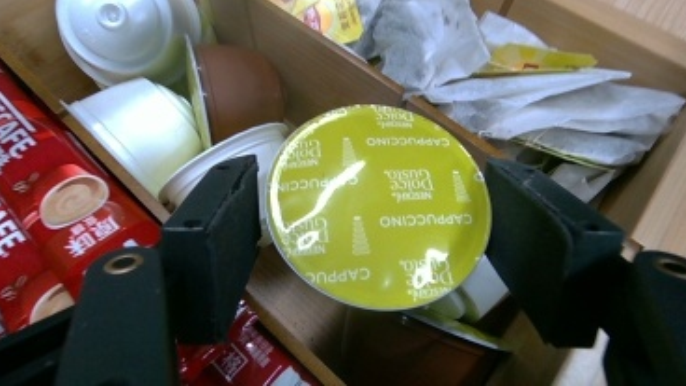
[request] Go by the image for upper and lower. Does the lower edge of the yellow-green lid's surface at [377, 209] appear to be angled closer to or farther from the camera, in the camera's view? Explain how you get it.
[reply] Normal (right, down, forward): (0.13, -0.45, -0.88)
Result: closer
